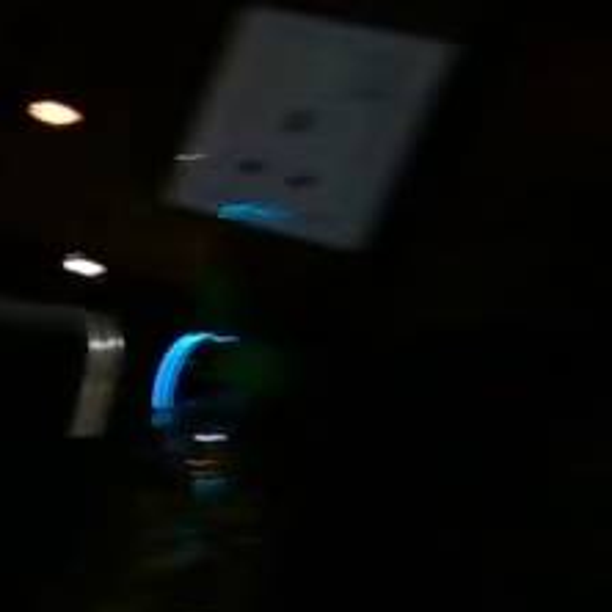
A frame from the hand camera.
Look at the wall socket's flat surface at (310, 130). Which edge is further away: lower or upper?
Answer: The upper edge
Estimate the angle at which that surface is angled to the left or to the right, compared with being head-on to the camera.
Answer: To the right by 1°
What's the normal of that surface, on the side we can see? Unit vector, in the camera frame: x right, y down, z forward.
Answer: [0.03, -0.17, -0.98]
